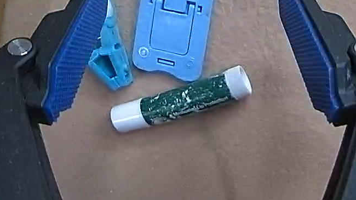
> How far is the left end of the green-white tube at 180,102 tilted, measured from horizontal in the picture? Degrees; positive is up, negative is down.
-18
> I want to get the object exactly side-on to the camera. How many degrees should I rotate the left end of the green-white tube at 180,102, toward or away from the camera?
Turn it 21 degrees toward the camera.
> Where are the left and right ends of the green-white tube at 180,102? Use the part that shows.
111,121 and 248,77
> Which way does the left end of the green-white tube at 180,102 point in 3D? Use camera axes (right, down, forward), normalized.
x=-0.88, y=0.32, z=0.35
